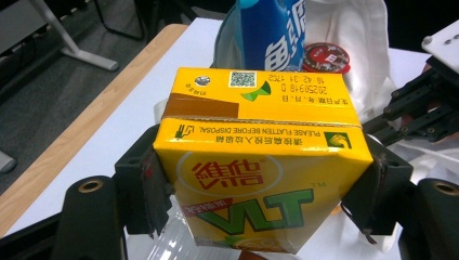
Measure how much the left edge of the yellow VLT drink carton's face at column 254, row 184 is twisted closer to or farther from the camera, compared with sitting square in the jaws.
3° farther.

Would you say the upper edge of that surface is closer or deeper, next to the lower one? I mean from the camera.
Closer.

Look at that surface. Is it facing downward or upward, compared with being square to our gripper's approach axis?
Down.

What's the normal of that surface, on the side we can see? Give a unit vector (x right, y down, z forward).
(-0.05, 0.72, -0.69)

